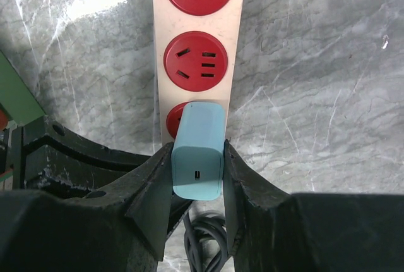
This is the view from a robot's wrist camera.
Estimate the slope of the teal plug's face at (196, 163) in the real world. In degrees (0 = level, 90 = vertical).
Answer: 4°.
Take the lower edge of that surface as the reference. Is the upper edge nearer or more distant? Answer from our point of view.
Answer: Nearer.
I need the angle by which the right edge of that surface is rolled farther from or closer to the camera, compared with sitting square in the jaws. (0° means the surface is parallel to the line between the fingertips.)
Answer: 5° closer to the camera.
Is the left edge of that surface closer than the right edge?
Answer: No.
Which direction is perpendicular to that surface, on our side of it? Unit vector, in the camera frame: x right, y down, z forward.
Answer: x=-0.11, y=0.53, z=-0.84
